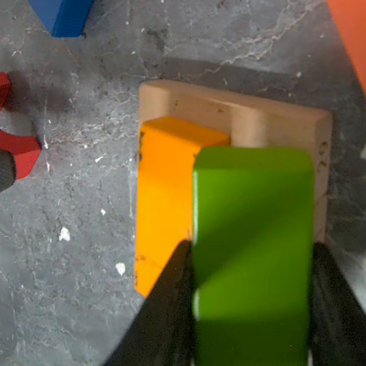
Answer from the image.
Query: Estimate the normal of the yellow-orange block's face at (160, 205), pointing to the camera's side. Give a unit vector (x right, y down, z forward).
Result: (-0.70, 0.31, -0.64)
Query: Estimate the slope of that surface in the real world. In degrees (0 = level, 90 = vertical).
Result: 1°
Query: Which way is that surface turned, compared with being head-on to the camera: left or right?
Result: left
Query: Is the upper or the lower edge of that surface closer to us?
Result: upper
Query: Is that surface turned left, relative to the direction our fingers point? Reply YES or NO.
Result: YES
